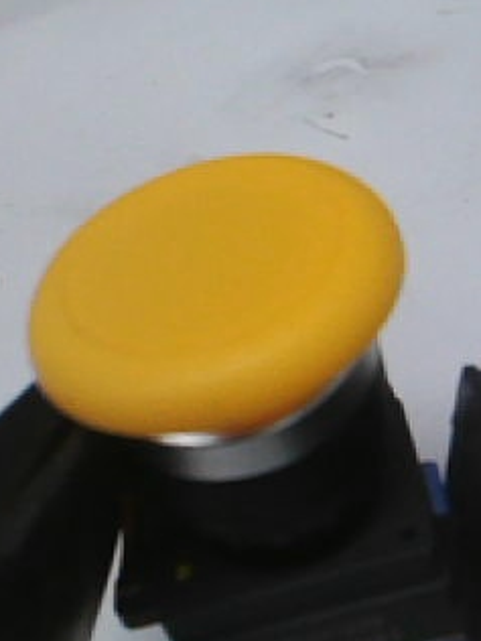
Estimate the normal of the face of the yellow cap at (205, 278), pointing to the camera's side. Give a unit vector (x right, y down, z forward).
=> x=-0.18, y=-0.64, z=-0.74
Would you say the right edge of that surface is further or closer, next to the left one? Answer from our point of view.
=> closer
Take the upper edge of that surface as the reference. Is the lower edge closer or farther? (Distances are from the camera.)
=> closer
